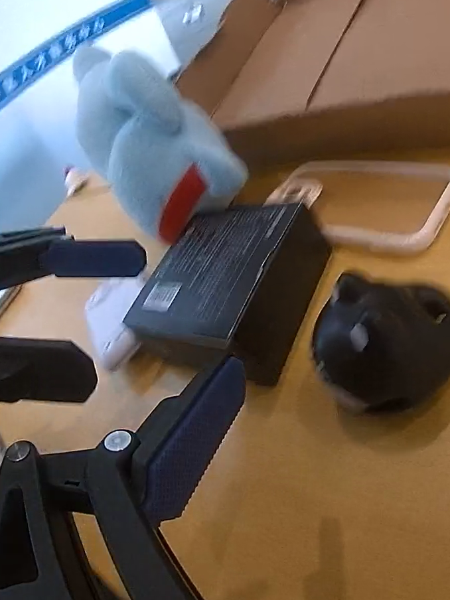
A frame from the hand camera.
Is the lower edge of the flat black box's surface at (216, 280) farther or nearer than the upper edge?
nearer

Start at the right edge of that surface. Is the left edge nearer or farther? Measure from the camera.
farther

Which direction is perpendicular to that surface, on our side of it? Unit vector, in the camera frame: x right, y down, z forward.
x=-0.57, y=-0.58, z=-0.59

